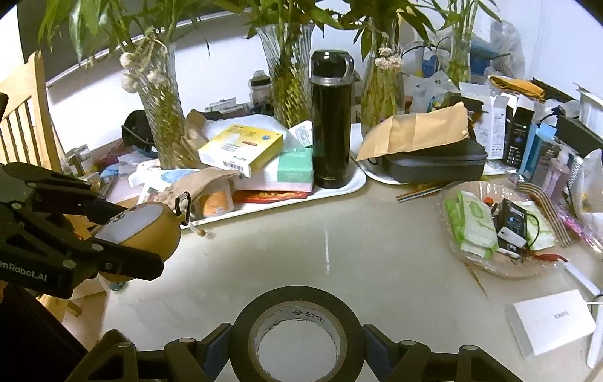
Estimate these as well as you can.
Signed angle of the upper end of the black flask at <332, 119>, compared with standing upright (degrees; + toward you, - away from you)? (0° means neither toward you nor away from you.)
1
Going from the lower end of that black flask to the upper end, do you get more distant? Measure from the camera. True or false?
False
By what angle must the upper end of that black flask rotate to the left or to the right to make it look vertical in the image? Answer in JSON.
{"turn": "left", "degrees": 1}
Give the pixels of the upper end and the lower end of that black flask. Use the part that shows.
<333, 49> and <330, 189>
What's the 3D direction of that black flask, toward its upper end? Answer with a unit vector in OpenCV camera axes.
[-0.03, -0.83, -0.56]
